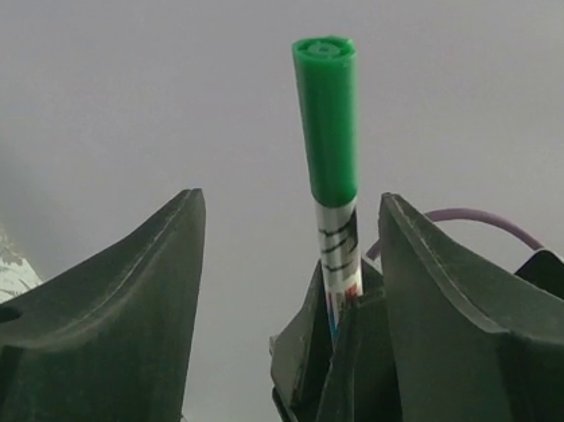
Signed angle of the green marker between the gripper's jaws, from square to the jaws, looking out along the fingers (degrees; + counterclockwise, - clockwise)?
5
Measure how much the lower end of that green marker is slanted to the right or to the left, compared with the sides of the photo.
to the right by 4 deg
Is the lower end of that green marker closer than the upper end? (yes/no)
no
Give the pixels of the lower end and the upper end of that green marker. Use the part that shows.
(346, 336) and (323, 37)
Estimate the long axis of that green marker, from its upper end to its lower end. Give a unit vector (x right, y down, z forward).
[0.11, 0.64, 0.76]
